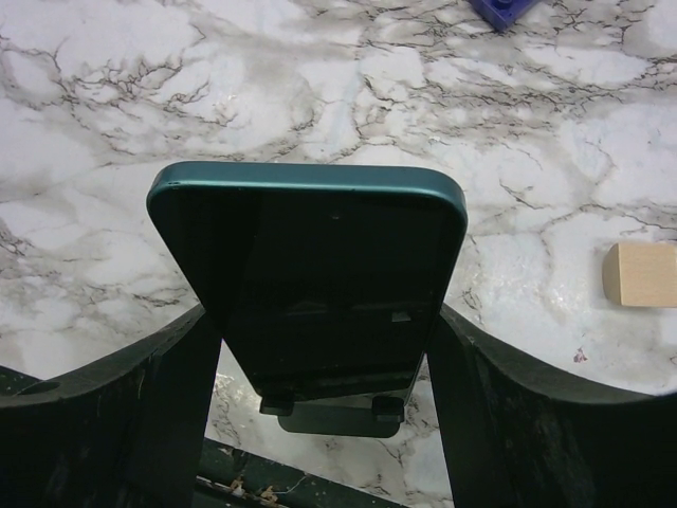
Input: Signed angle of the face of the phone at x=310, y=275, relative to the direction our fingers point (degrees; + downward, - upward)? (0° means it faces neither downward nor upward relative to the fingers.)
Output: 5
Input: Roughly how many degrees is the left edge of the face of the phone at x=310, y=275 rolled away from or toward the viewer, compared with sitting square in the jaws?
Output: 4° away.
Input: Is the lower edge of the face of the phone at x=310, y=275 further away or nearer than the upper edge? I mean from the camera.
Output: Further away.
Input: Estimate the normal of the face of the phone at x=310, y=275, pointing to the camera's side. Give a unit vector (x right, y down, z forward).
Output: (-0.06, 0.81, -0.58)
